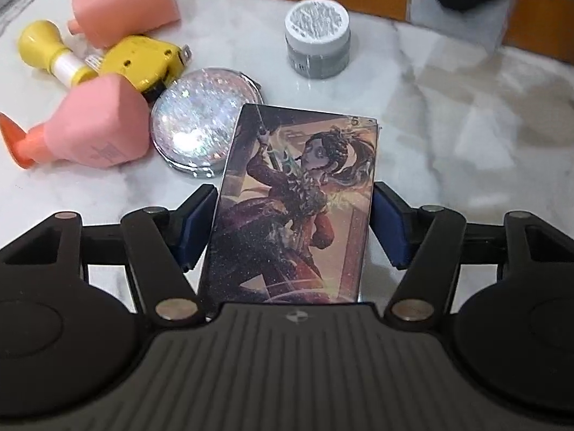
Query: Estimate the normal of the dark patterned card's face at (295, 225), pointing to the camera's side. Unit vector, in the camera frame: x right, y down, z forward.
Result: [-0.10, -0.19, -0.98]
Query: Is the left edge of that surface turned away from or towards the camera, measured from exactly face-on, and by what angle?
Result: Away by 4 deg.
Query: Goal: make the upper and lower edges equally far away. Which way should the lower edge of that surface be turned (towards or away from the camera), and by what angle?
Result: Turn it away from the camera by 10 deg.
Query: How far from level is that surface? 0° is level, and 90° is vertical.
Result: 8 deg.
